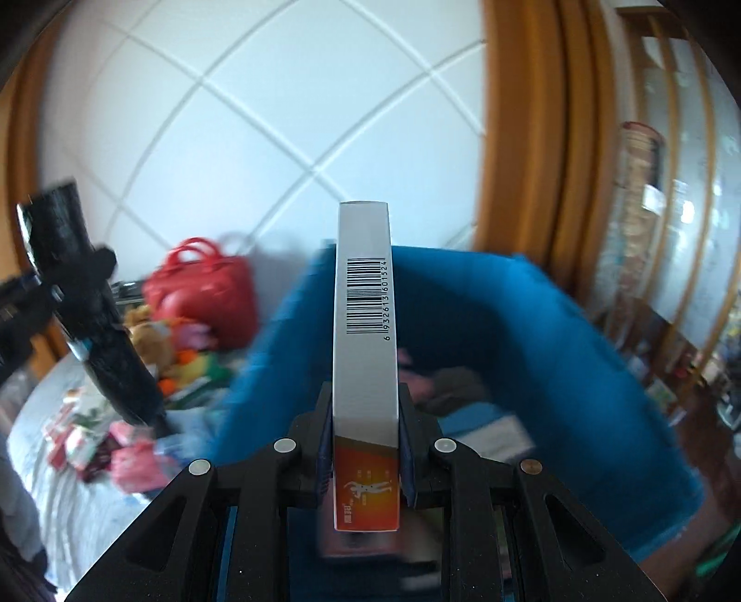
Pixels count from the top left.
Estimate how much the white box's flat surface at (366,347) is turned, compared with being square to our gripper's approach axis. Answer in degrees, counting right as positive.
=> 2
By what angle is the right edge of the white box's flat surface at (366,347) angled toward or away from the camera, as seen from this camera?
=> 2° away from the camera
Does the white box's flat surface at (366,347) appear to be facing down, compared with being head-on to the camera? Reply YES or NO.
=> NO
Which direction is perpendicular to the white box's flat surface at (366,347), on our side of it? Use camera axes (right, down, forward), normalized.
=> x=0.05, y=-0.30, z=-0.95
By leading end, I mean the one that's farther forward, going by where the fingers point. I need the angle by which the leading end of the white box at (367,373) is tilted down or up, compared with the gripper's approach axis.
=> 61° up
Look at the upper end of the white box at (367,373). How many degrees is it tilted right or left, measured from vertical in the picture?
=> 0°
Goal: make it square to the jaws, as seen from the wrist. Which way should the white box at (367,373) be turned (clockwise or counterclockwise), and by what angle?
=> 0°
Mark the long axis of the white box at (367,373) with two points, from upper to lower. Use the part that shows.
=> (366,201) and (367,542)
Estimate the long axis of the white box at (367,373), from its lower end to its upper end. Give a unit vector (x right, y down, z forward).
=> x=-0.01, y=-0.96, z=0.29
